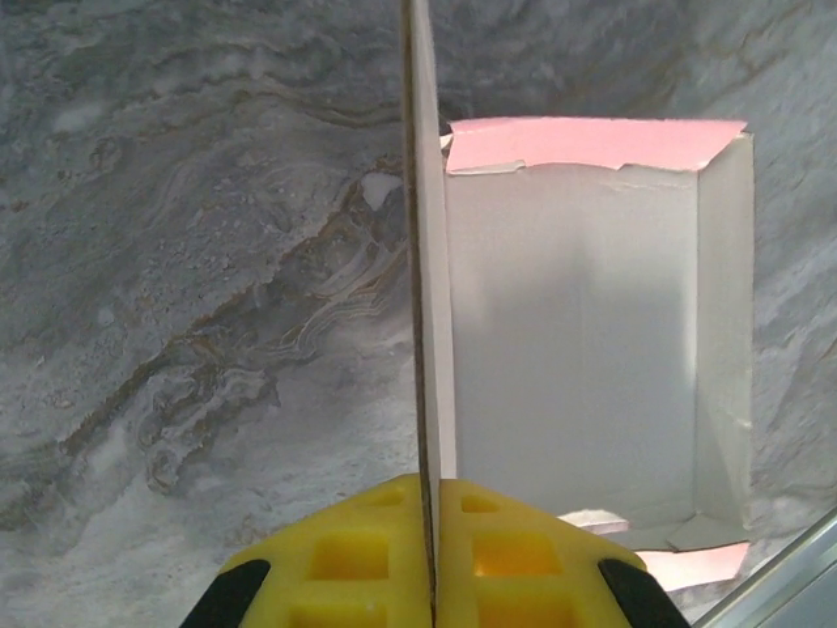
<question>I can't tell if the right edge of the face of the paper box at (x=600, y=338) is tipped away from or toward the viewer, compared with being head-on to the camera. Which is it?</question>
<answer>away from the viewer</answer>
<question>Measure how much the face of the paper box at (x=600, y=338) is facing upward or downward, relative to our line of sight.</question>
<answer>downward by 9°</answer>
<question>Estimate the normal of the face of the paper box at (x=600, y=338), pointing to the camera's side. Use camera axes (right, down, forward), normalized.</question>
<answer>[0.08, 0.10, -0.99]</answer>
